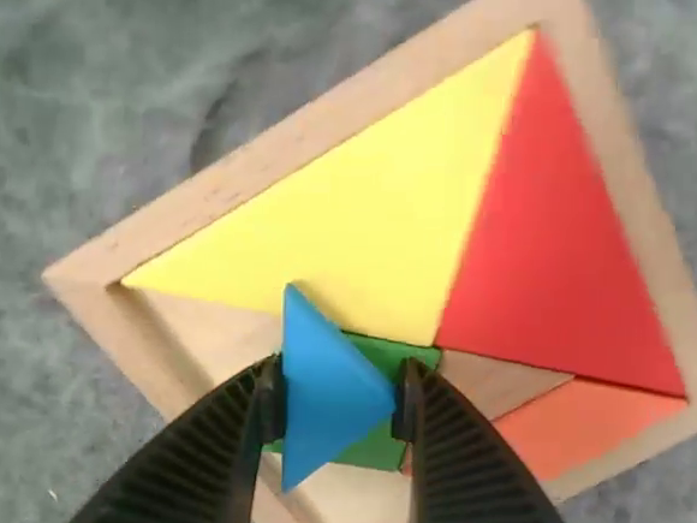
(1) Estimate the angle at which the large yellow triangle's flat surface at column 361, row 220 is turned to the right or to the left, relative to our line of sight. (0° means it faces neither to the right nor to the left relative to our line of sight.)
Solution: To the right by 9 degrees
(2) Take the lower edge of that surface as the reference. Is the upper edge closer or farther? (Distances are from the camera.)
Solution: Closer
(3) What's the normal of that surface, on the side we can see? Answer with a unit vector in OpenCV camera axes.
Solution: [0.13, 0.31, -0.94]
